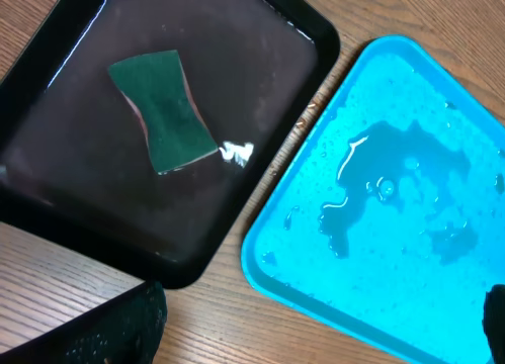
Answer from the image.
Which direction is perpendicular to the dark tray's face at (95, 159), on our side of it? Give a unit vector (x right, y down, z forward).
(0.13, 0.14, -0.98)
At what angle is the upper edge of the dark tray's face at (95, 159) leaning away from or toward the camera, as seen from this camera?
5° toward.
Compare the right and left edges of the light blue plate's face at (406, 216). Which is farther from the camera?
Right.
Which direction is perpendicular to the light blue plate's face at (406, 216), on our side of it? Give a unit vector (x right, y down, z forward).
(0.12, 0.13, -0.98)
